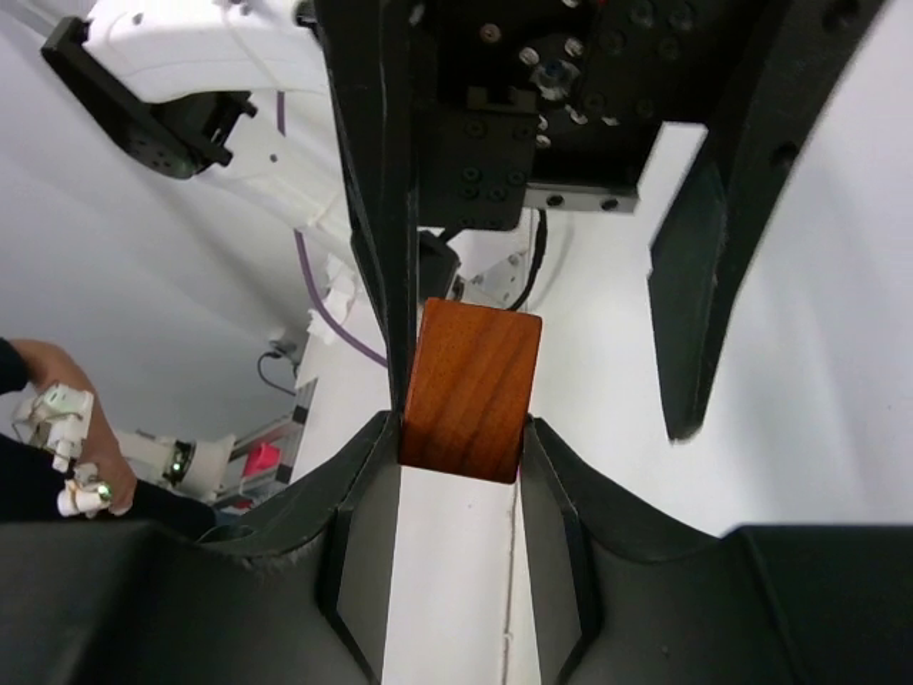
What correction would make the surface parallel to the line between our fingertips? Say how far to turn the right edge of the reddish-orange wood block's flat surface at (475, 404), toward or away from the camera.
turn it away from the camera by 1°

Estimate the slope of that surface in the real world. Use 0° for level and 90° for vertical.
52°

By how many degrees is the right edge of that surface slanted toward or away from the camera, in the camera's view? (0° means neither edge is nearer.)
0°

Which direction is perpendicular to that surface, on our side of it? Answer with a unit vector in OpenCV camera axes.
(-0.03, -0.14, -0.99)

